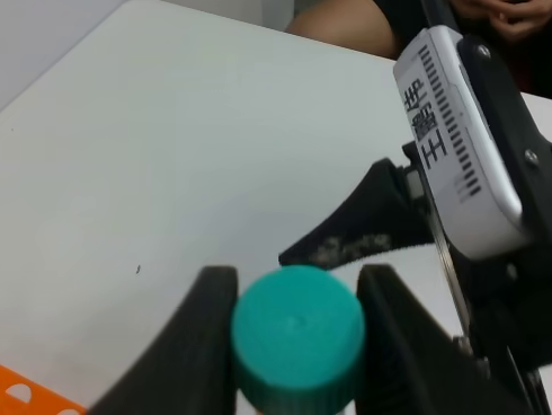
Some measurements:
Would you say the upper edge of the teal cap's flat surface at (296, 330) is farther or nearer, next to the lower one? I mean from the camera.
farther

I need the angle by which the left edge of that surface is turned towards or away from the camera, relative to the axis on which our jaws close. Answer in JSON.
{"direction": "towards", "degrees": 1}

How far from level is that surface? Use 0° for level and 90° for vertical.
2 degrees

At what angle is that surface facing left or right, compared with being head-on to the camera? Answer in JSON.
{"direction": "right", "degrees": 2}

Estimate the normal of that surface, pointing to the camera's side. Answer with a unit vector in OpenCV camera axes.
x=0.01, y=-0.68, z=-0.73

